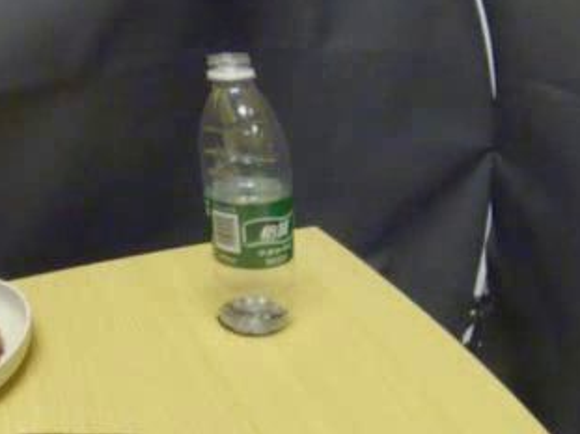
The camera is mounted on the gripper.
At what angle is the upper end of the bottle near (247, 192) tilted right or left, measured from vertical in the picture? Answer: Left by 6°
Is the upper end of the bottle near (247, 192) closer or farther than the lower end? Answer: Closer
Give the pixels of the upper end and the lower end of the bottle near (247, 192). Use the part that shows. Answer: (225, 52) and (255, 334)
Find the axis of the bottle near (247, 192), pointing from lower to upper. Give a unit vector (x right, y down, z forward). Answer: x=-0.02, y=-0.98, z=-0.21
